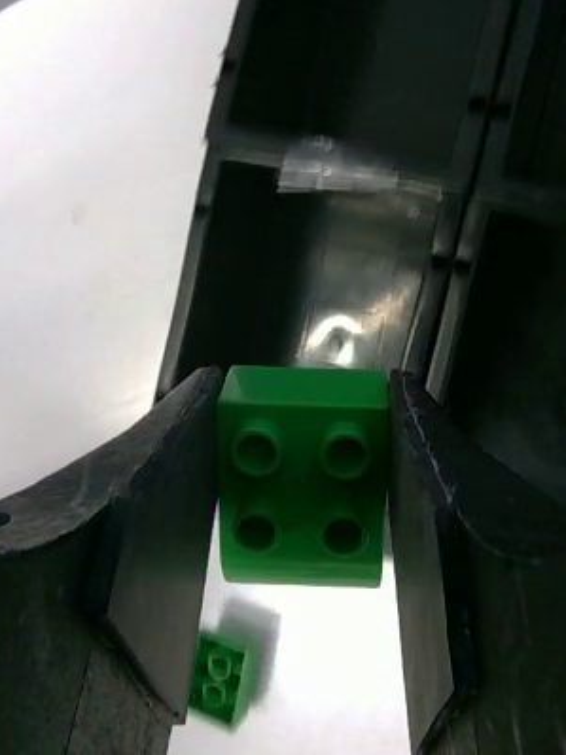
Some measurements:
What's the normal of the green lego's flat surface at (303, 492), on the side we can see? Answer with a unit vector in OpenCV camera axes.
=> [-0.10, 0.36, -0.93]
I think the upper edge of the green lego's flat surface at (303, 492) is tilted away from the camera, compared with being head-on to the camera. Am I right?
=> No.
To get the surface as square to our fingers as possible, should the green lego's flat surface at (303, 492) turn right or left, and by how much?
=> Turn it right by 2°.
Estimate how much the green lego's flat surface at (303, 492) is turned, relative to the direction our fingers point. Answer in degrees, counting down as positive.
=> -35
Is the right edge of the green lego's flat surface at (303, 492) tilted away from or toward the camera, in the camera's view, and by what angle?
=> Toward the camera by 5°.
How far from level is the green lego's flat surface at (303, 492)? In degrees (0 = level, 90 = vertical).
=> 21°.
